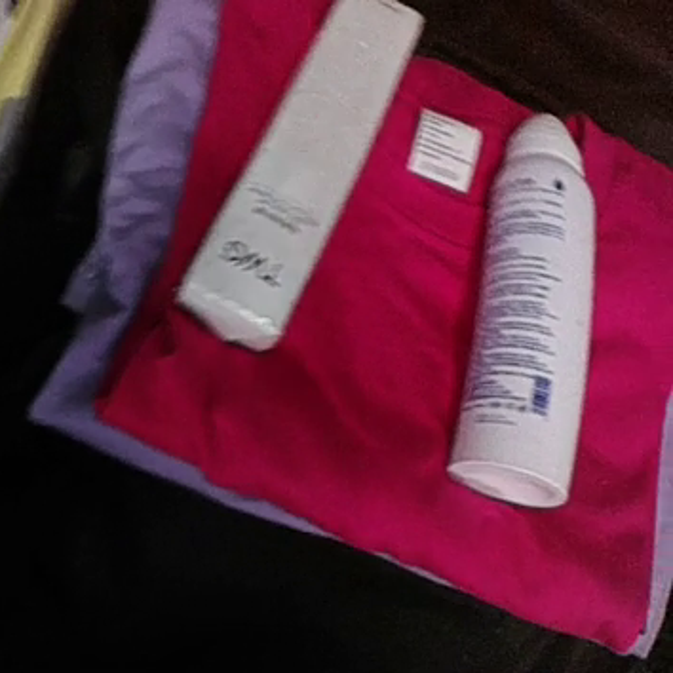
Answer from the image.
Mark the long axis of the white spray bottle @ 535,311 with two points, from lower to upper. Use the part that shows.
503,503 and 542,114
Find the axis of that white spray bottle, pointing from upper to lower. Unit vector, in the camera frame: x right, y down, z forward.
(-0.24, 0.89, -0.40)
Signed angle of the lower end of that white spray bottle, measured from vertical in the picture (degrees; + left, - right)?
6
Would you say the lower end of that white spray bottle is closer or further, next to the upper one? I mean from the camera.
closer
